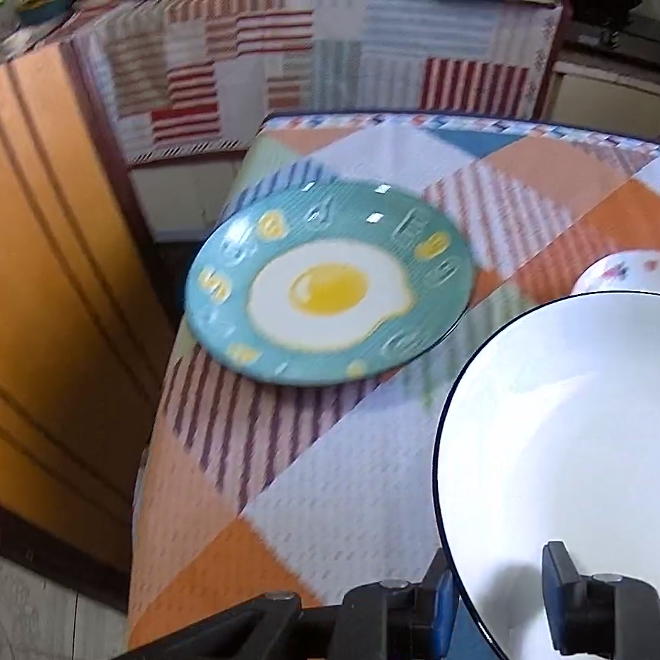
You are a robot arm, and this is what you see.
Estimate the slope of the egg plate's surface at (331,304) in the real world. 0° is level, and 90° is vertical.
1°

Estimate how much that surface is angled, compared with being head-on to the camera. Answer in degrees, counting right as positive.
-6

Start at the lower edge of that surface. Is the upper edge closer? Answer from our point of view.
no

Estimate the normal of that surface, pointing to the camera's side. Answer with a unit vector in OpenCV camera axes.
x=-0.09, y=-0.65, z=-0.75

